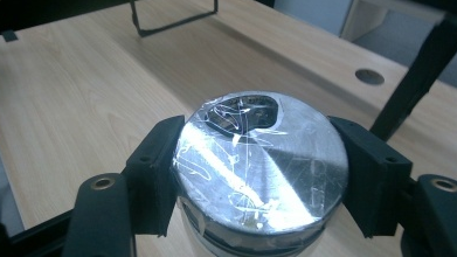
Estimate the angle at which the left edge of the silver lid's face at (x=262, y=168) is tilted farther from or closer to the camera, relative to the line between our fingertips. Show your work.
Normal (right, down, forward): [0.01, -0.64, -0.77]
Line between the fingertips: [1.00, 0.01, -0.01]
Result: 0 degrees
